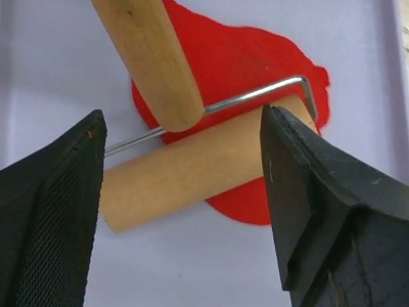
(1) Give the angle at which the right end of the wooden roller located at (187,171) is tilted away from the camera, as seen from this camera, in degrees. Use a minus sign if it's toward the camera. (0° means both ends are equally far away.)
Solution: 0
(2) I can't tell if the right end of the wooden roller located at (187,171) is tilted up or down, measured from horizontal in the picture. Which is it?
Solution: Up
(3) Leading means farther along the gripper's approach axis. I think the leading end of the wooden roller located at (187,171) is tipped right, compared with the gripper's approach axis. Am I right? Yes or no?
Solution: Yes
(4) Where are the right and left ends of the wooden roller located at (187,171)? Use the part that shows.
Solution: (272,134) and (99,209)
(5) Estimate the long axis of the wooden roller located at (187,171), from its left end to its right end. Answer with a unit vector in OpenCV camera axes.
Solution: x=0.92, y=-0.39, z=0.05
